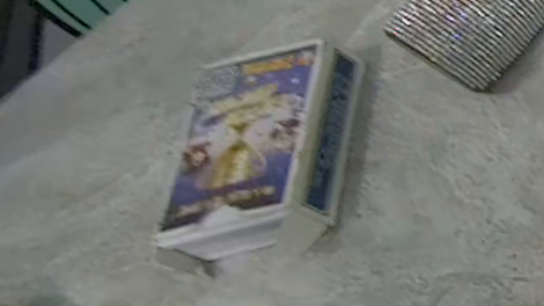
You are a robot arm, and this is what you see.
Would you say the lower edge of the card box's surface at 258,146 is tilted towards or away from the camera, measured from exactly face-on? Towards
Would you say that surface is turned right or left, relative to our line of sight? Left
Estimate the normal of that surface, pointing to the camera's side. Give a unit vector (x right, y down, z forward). [-0.71, -0.47, -0.53]
